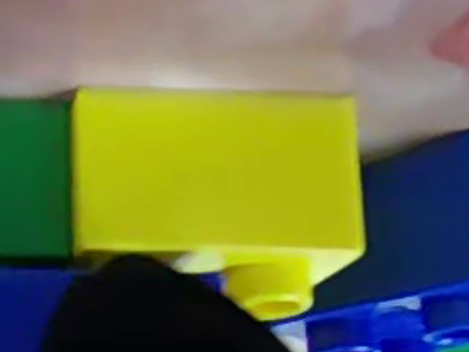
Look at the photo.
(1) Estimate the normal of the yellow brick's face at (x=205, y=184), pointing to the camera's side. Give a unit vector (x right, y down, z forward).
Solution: x=0.35, y=-0.23, z=-0.91
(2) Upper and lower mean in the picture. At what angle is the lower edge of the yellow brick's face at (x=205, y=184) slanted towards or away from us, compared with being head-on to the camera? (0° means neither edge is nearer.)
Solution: 14° towards
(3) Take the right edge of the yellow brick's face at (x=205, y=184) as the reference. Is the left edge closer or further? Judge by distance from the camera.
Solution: Closer
